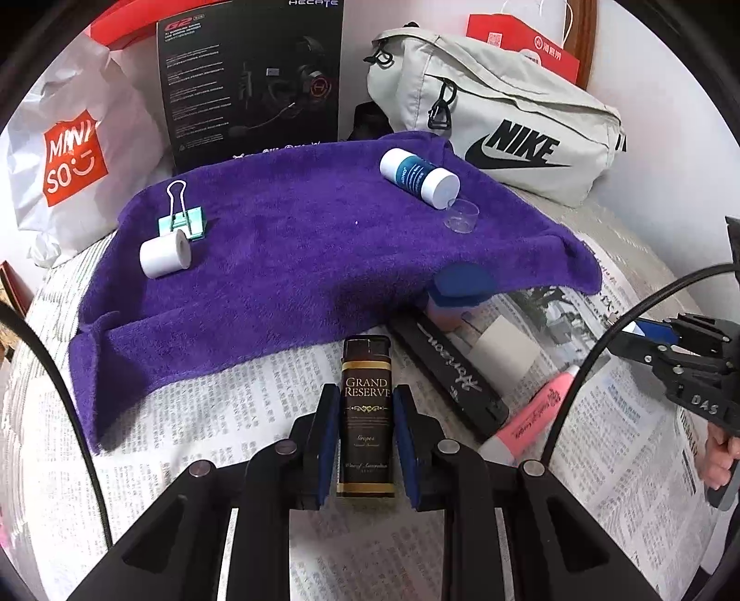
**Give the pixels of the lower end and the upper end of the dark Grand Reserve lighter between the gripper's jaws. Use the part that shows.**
x=366, y=497 and x=365, y=335

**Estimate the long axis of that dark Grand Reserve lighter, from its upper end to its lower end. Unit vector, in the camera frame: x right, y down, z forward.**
(0.02, 0.77, -0.63)

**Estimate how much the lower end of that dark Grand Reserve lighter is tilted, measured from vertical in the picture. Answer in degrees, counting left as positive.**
0

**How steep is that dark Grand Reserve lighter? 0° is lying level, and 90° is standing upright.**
1°

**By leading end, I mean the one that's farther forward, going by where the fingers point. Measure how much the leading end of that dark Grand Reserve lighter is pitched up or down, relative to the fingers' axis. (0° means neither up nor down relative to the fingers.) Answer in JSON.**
{"direction": "up", "degrees": 40}

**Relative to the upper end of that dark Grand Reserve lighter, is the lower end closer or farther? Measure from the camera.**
closer

